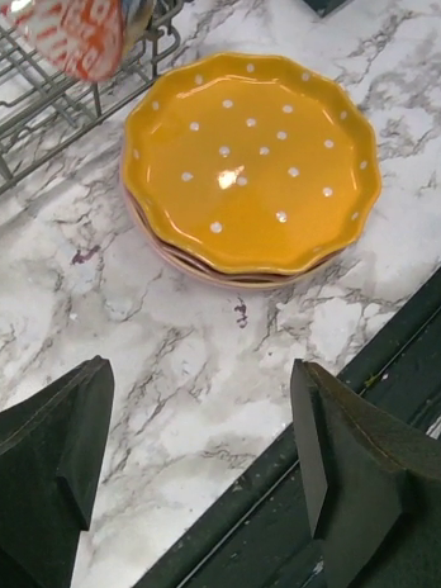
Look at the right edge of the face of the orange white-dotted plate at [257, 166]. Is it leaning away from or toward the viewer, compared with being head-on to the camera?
away

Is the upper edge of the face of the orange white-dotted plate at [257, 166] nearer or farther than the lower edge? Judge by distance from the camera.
farther

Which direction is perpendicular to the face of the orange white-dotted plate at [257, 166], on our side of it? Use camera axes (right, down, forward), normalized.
(0.09, -0.34, -0.94)

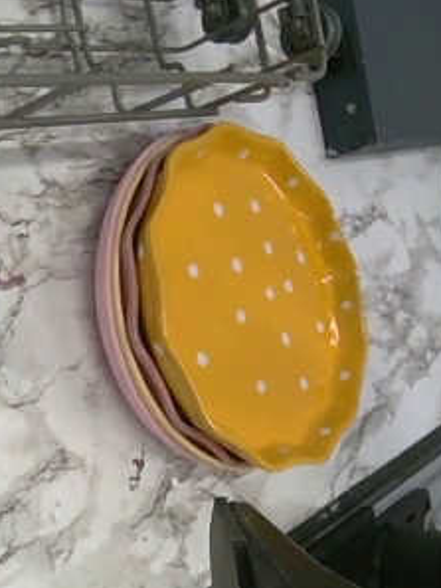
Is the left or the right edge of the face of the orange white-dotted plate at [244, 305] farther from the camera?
right

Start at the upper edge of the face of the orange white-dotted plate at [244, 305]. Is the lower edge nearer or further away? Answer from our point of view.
nearer

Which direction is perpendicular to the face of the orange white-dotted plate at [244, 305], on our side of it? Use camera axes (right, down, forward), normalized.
(0.76, -0.22, -0.61)

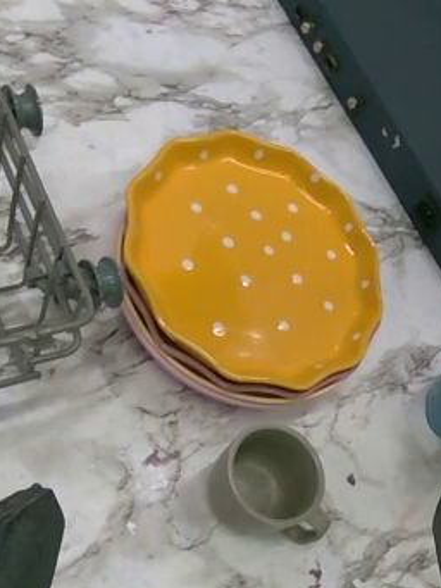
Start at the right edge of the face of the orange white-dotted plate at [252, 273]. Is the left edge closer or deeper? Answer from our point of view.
closer

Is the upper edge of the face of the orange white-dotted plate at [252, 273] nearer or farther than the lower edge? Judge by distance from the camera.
farther

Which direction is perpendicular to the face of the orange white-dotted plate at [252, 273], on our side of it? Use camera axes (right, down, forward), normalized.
(0.37, -0.44, -0.82)

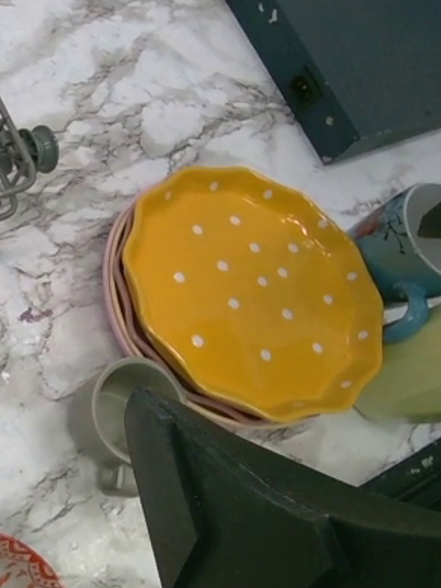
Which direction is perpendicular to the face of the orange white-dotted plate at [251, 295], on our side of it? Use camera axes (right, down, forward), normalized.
(0.52, -0.43, -0.74)

